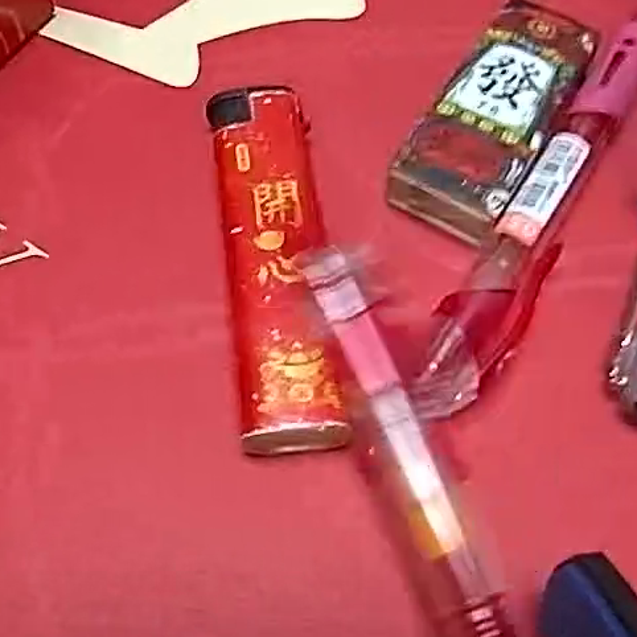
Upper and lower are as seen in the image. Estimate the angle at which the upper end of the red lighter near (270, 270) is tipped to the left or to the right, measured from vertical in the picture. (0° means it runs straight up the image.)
5 deg left
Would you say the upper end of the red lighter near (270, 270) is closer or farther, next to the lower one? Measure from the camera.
farther
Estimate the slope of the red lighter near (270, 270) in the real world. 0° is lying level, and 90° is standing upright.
1 deg
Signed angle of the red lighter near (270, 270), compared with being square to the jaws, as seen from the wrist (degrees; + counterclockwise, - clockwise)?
3
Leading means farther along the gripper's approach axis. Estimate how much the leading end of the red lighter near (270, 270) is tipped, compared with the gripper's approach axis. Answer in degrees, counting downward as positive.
-48
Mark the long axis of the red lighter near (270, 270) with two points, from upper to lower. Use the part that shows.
(251, 85) and (286, 456)
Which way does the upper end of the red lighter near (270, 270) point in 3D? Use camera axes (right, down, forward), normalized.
(-0.10, -0.89, 0.45)
